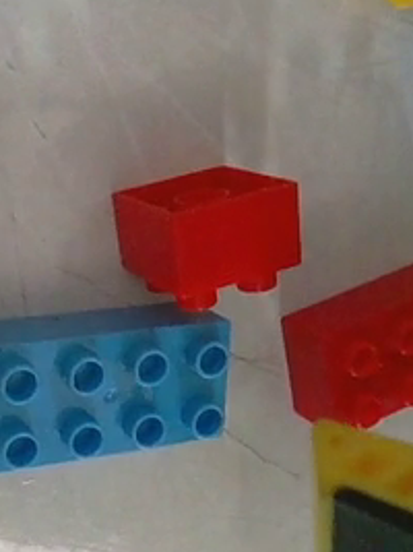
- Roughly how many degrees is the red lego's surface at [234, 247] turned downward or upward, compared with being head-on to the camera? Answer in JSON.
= {"direction": "down", "degrees": 13}
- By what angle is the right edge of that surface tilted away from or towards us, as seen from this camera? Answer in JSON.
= {"direction": "away", "degrees": 32}
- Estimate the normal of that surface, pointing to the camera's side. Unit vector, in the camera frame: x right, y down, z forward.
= (0.50, 0.22, -0.84)
